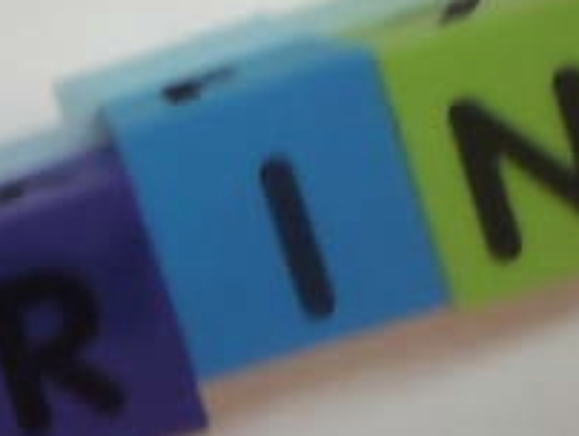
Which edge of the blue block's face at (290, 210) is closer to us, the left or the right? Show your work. Normal (right, down, forward): [0.19, 0.19, -0.96]
Result: Left
